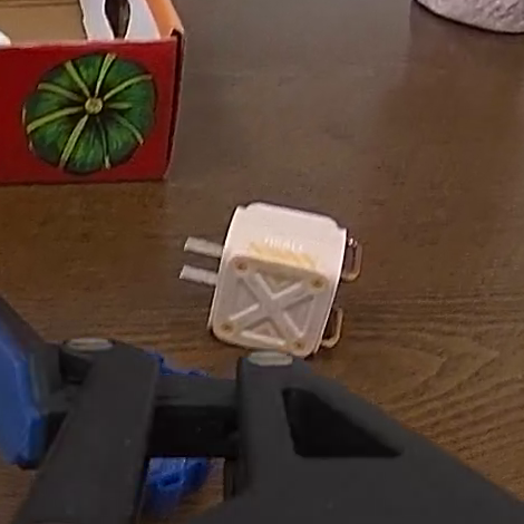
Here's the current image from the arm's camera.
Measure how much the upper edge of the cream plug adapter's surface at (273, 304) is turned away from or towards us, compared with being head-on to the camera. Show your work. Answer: Normal (right, down, forward): [-0.15, 0.56, -0.82]
Result: Towards by 37 degrees
